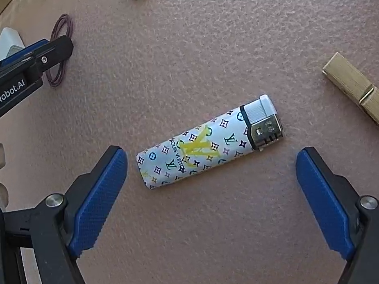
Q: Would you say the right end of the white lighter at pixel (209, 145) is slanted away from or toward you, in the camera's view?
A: toward
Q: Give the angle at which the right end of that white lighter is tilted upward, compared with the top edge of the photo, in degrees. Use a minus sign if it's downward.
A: 24
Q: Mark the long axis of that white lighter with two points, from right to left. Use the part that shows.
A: (277, 112) and (141, 174)
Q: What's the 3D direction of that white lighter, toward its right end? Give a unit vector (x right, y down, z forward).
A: x=0.84, y=-0.39, z=-0.39
